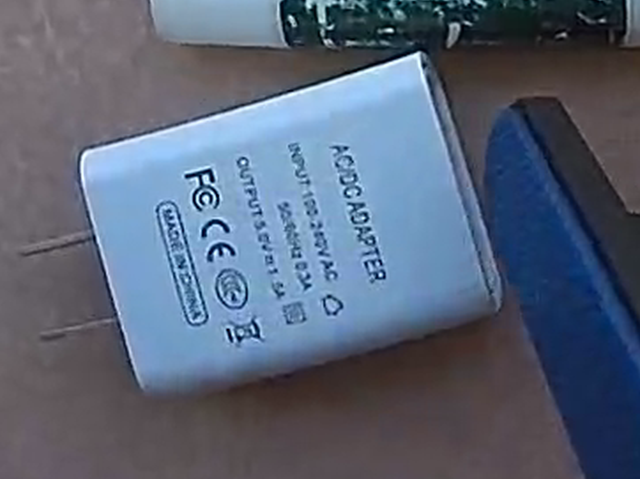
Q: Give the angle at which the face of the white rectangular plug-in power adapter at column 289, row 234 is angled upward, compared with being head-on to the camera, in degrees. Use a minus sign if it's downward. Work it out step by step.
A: Normal (right, down, forward): [-0.19, 0.12, -0.97]
Result: -7
